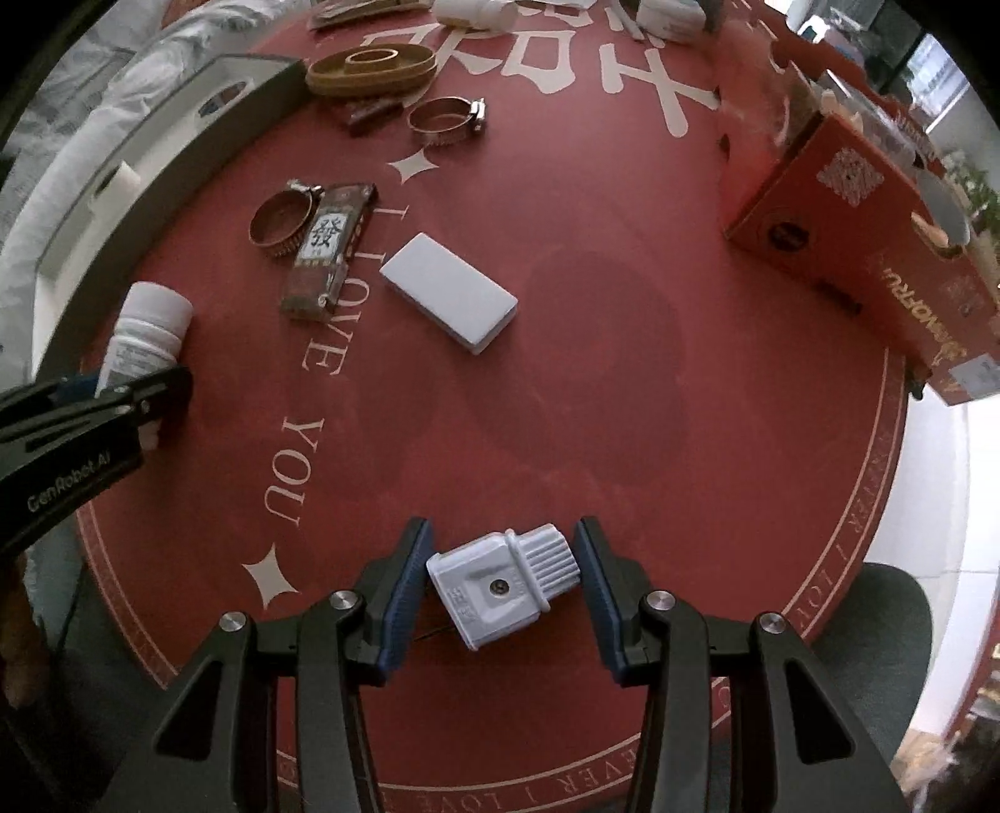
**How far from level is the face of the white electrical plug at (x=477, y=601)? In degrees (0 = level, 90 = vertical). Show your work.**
Normal (right, down, forward): [0.10, -0.30, -0.95]
Up: [0.00, -0.21, -0.98]
Result: 8 degrees

